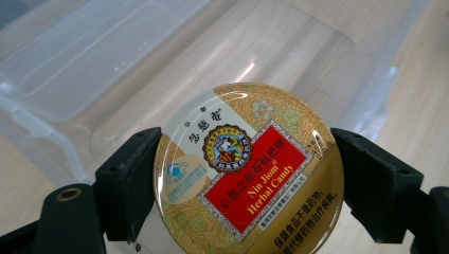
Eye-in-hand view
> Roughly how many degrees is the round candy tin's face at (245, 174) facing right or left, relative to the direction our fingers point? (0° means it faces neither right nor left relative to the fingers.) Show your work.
Normal (right, down, forward): [0.03, -0.22, -0.98]
Fingers: [0.00, -0.30, 0.95]
Result: Right by 2°.
